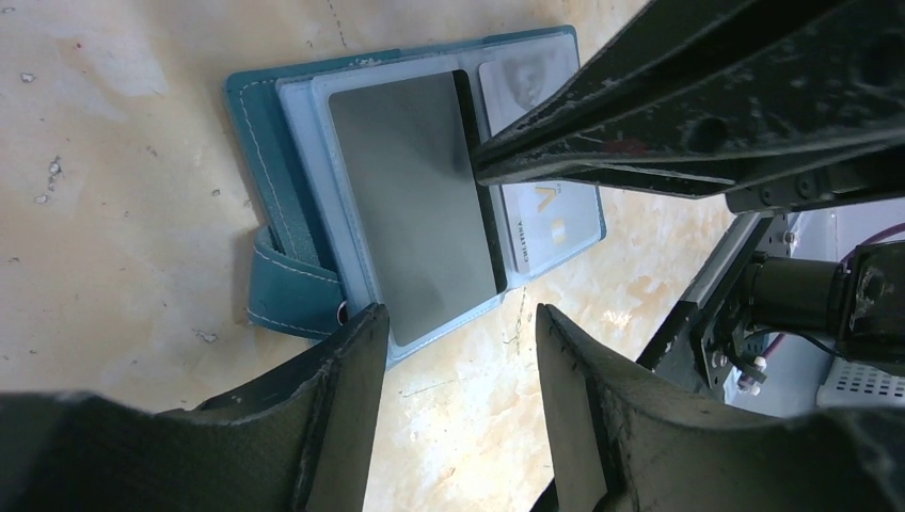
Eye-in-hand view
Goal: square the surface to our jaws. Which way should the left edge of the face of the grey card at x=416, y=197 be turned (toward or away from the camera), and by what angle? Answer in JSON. {"turn": "away", "degrees": 40}
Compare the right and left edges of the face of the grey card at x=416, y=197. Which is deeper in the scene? right
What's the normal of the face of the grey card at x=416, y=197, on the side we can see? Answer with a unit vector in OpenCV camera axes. x=0.64, y=0.09, z=-0.77
